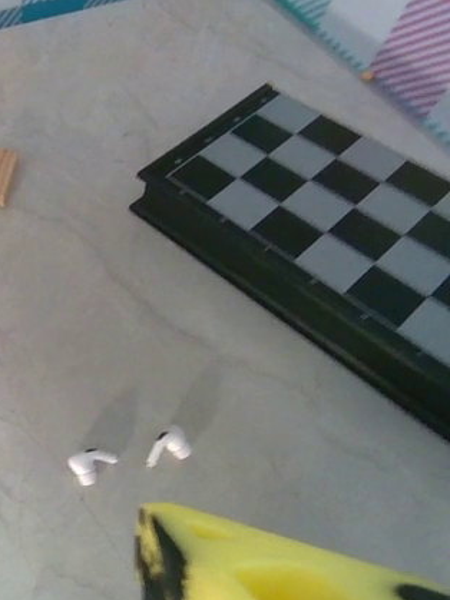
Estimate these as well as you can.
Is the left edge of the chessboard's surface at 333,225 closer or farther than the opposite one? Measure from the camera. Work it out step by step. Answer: Normal (right, down, forward): (0.28, -0.56, -0.78)
Result: closer
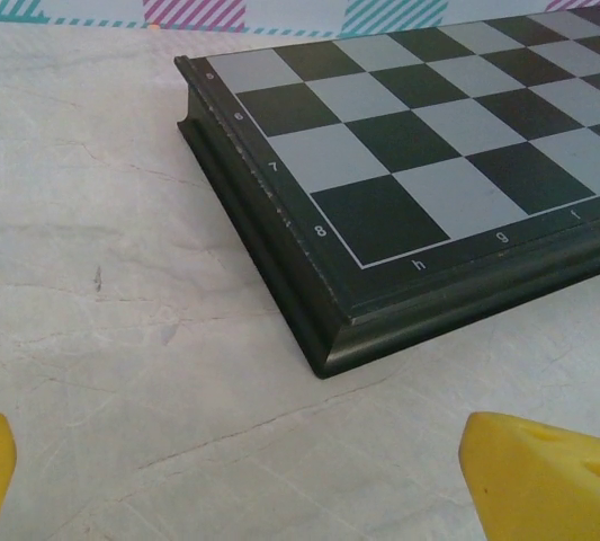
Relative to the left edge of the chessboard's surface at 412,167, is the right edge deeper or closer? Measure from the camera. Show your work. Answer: Normal (right, down, forward): (0.17, -0.63, -0.76)
Result: deeper
